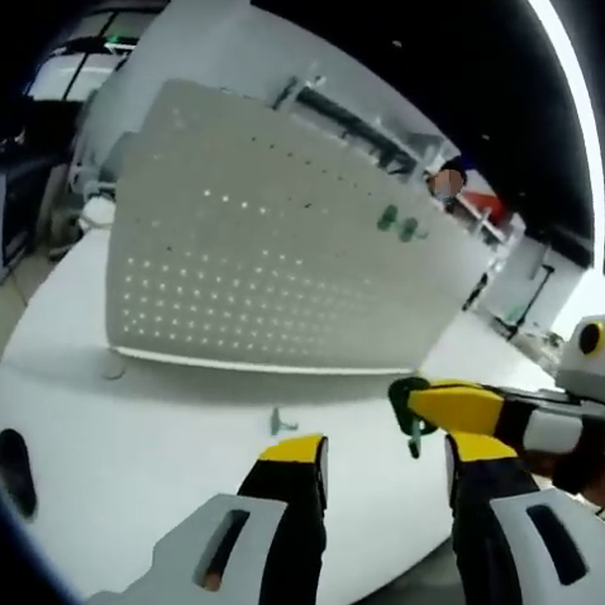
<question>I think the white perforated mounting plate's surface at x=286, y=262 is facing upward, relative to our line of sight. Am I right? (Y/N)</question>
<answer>N</answer>
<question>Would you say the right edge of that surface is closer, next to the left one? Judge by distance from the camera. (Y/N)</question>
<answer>N</answer>
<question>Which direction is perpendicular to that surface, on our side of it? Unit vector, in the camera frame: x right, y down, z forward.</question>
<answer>[0.31, 0.52, -0.79]</answer>
